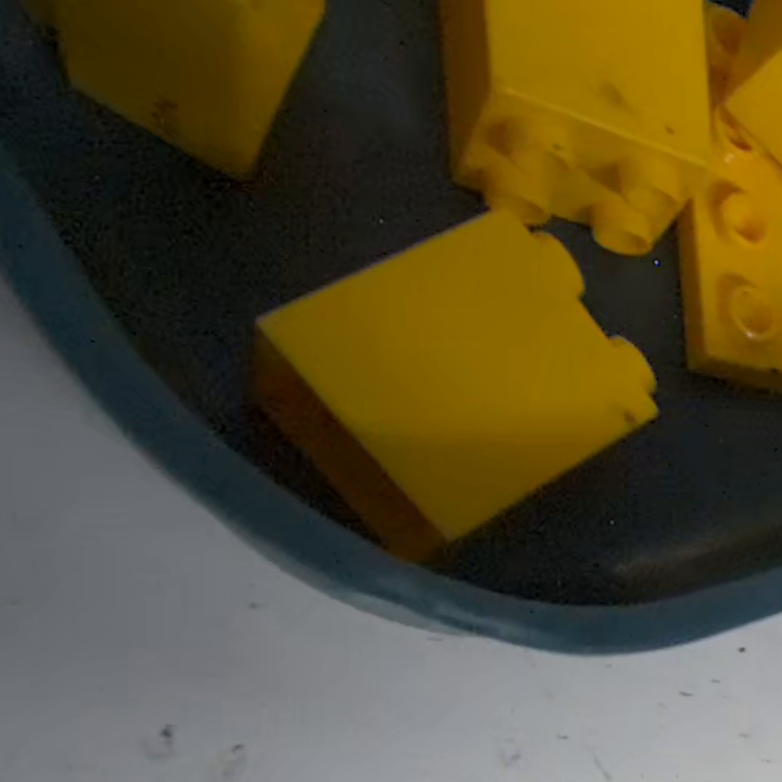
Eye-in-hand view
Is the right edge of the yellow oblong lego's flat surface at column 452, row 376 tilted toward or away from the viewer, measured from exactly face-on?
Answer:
away
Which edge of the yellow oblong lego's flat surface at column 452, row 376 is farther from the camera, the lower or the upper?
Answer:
upper
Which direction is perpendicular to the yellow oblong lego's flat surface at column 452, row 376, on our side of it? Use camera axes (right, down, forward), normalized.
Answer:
x=0.14, y=-0.28, z=-0.95
